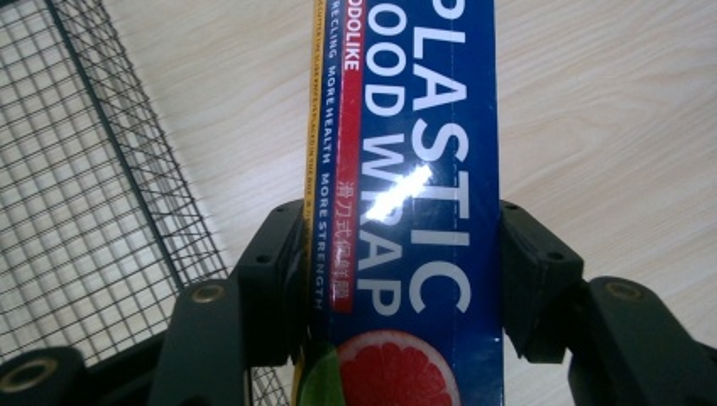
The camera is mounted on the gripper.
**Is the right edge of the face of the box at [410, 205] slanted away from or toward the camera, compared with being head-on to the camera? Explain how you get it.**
Normal (right, down, forward): (0.12, -0.18, -0.98)
Result: away from the camera

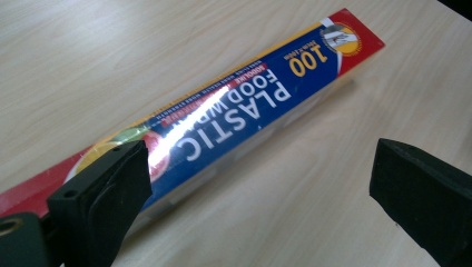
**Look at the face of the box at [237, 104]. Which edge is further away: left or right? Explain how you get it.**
Normal (right, down, forward): (0.18, -0.34, -0.92)
Result: the right edge

